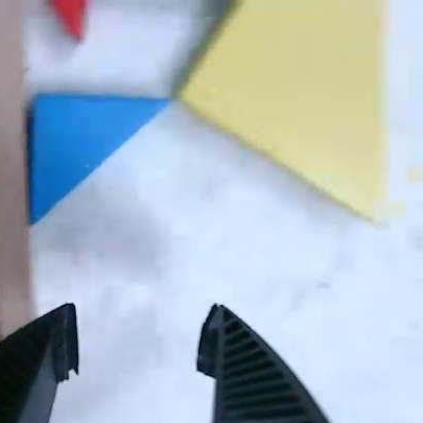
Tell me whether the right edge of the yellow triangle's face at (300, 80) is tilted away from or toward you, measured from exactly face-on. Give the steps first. Normal (right, down, forward): [0.26, 0.24, -0.93]
Result: away
